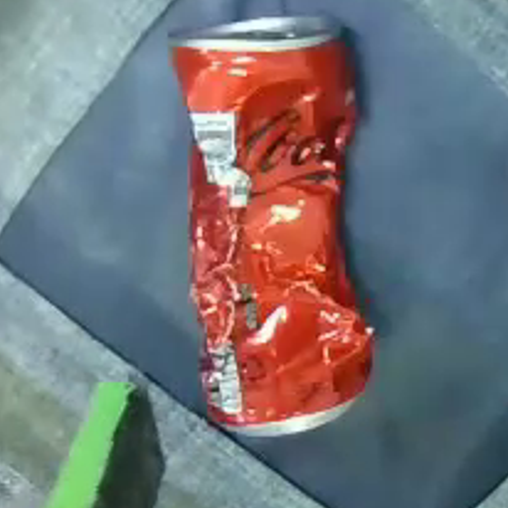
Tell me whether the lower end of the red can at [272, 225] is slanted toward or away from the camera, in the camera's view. Away from the camera.
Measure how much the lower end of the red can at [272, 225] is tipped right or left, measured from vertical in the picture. 4 degrees right.
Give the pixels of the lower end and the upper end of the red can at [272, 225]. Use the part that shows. [290, 432] and [258, 18]
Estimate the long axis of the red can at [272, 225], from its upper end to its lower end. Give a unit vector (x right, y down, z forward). x=0.08, y=0.93, z=0.36
